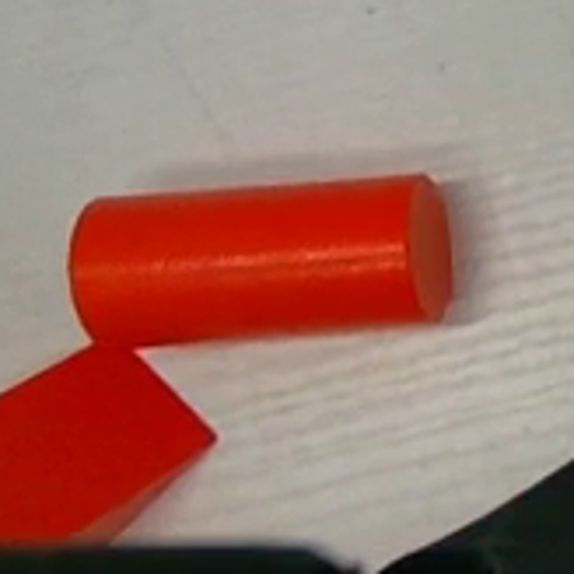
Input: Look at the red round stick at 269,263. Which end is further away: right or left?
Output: left
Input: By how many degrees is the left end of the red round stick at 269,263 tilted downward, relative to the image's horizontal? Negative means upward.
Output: 4
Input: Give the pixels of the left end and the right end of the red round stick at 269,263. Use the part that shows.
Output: 71,278 and 448,249
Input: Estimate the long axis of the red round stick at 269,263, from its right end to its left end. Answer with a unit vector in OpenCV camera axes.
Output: (-0.94, 0.06, 0.35)
